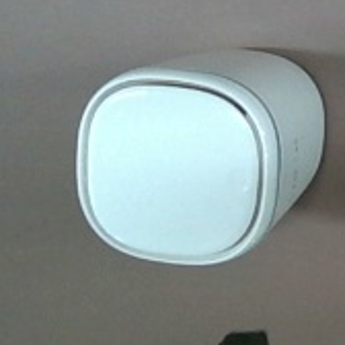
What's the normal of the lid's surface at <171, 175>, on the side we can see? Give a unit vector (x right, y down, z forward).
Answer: [-0.43, 0.26, -0.87]
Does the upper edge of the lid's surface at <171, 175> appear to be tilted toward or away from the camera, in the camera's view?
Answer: toward
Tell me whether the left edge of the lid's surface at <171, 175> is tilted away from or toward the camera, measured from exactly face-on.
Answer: away
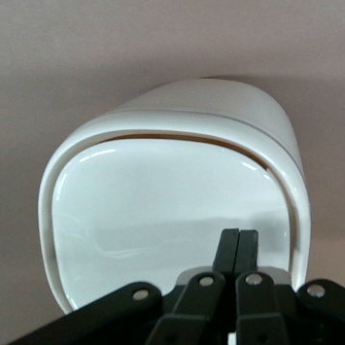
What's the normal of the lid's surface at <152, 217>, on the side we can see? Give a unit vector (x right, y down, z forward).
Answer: [-0.25, 0.38, -0.89]
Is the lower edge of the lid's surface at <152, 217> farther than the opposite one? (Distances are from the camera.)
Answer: yes
